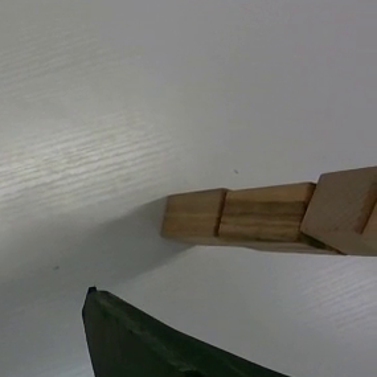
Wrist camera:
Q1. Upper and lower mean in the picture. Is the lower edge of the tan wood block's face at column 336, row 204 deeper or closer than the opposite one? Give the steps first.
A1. Normal (right, down, forward): [-0.76, -0.39, -0.52]
Result: closer

